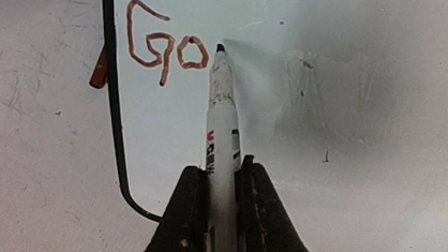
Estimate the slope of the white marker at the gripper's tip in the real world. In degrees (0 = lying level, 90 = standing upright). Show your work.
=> Ends: upper column 222, row 44; lower column 222, row 251
Axis, lower to upper (right, down, forward): (0.00, -0.69, 0.73)
Up: (-0.10, -0.36, -0.93)
Result: 25°.
